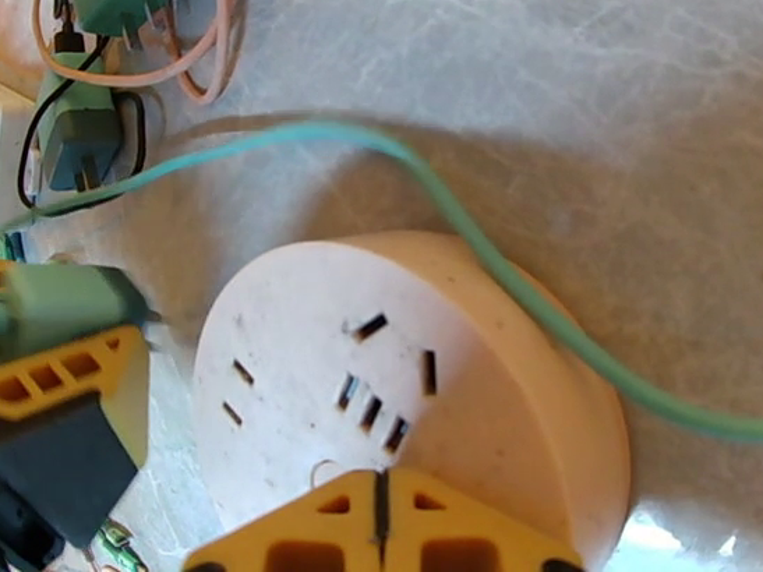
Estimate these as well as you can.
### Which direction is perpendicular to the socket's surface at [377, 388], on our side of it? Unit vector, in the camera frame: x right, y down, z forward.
x=-0.64, y=0.12, z=-0.76

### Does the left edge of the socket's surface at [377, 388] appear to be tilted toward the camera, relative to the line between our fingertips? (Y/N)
N

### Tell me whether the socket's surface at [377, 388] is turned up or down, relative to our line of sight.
down

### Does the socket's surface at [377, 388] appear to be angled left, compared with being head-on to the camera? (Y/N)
Y

